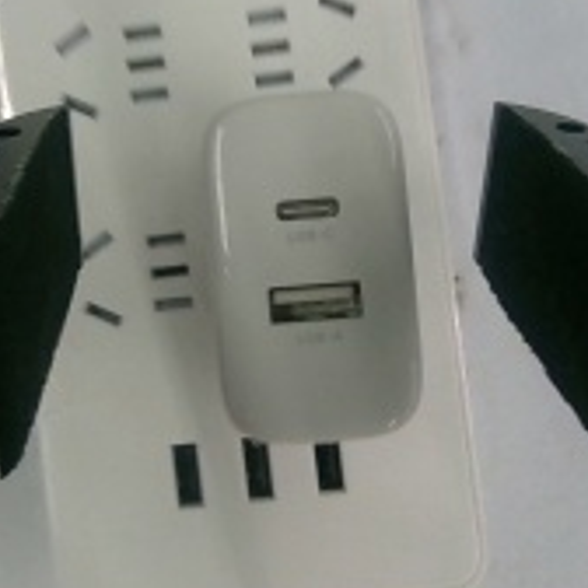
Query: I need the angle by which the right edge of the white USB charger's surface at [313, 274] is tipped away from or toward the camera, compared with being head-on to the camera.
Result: 4° away from the camera
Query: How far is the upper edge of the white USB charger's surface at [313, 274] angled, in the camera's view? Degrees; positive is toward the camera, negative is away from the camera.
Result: 2
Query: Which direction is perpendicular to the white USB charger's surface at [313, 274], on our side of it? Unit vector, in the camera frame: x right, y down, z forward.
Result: [0.04, 0.07, -1.00]
